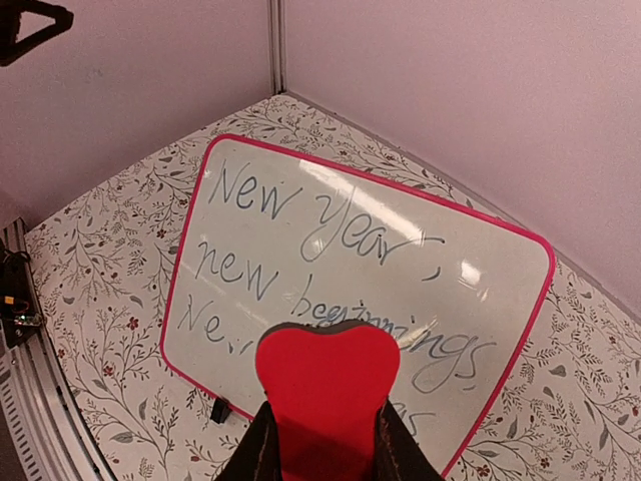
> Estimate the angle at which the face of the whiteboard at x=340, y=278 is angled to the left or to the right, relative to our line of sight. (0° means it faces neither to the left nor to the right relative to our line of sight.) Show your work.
Normal (right, down, forward): (-0.32, 0.04, -0.95)
Result: Left by 15°.
